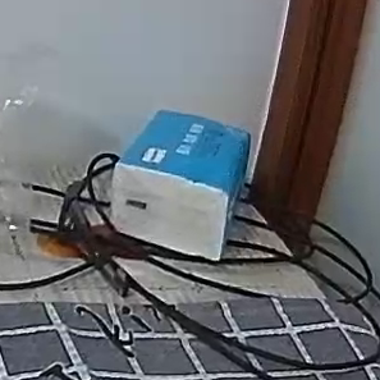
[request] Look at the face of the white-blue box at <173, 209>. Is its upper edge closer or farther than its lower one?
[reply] Closer.
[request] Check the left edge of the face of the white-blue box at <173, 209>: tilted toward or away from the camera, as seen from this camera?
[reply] Away.
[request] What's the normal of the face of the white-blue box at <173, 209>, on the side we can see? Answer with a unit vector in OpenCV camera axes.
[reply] x=-0.19, y=0.32, z=-0.93
